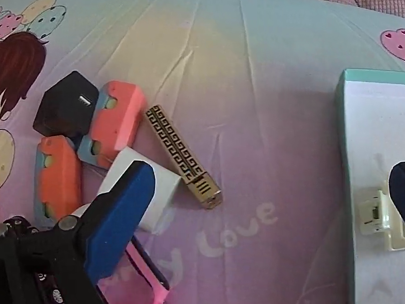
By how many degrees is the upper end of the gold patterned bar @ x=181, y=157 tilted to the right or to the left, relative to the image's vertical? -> 33 deg left.
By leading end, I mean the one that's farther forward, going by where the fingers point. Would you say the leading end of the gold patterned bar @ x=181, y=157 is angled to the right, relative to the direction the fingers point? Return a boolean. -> False
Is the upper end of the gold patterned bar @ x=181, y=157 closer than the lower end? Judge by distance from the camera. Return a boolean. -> False
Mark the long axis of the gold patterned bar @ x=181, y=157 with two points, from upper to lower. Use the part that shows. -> x=150, y=107 and x=216, y=206
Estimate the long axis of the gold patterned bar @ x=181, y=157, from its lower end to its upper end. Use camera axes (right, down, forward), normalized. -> (-0.53, -0.75, 0.40)
